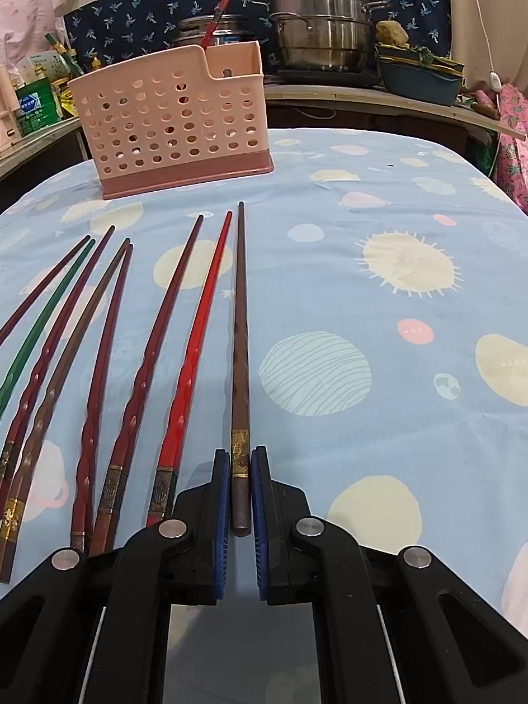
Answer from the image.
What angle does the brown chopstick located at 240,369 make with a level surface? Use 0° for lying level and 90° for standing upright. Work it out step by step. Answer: Ends: upper 241,202; lower 239,536
Axis, lower to upper (right, down, forward): x=-0.04, y=-0.76, z=0.65
Up: x=-0.07, y=-0.65, z=-0.76
Result: 0 degrees
